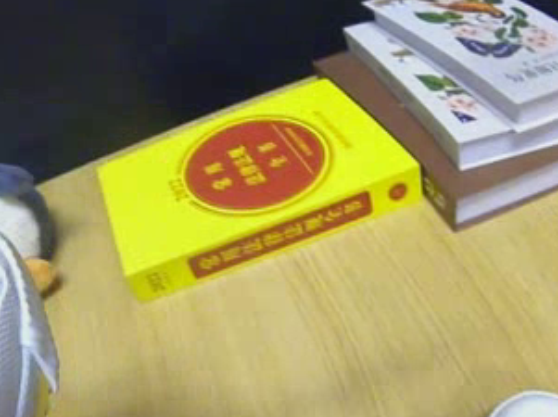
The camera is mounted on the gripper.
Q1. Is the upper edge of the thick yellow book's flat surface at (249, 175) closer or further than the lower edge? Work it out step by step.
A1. Normal (right, down, forward): (-0.19, -0.73, -0.66)
Result: further

